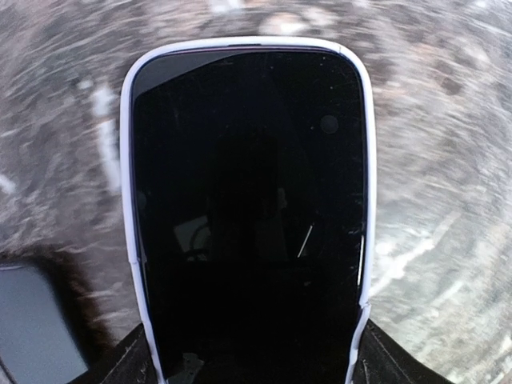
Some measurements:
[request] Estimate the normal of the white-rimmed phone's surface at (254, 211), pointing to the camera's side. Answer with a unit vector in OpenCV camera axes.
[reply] x=0.03, y=0.09, z=-1.00
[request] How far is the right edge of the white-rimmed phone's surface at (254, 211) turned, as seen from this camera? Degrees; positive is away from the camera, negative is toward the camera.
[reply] 2
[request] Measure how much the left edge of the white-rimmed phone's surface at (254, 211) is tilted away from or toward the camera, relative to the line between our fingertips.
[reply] 1° toward
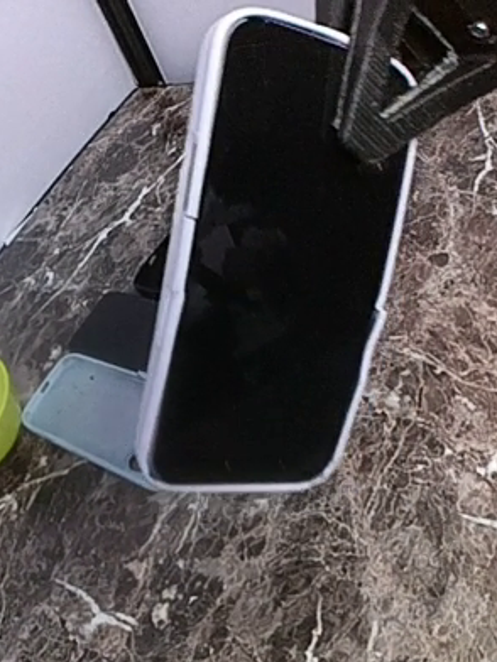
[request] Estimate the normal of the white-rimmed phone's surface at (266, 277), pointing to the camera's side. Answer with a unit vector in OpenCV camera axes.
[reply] x=0.44, y=0.25, z=-0.86
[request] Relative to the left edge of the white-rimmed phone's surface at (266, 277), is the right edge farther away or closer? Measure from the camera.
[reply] farther away
